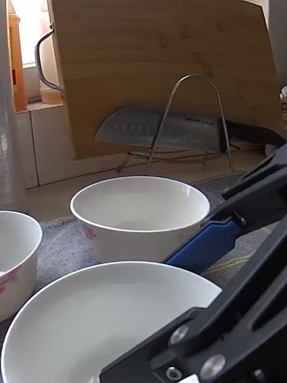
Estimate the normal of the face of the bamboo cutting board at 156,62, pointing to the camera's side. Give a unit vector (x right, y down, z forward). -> x=0.48, y=0.01, z=-0.88
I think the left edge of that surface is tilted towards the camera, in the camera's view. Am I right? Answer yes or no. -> yes
